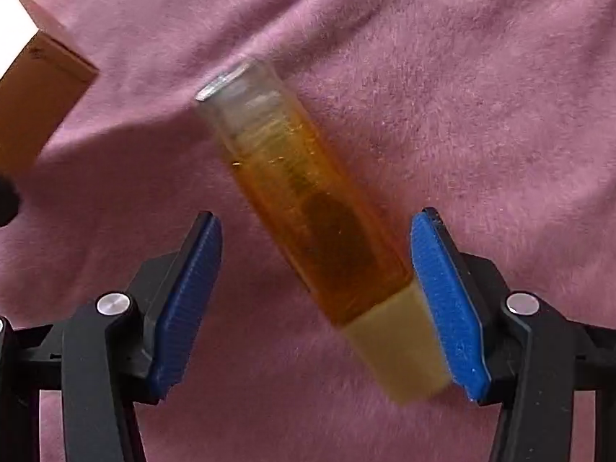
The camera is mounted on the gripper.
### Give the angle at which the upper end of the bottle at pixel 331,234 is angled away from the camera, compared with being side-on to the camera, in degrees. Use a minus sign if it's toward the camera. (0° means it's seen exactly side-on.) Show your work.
Ends: upper 229,71; lower 438,391
Axis, lower to upper (right, down, forward): (-0.53, -0.85, 0.00)
Result: -3

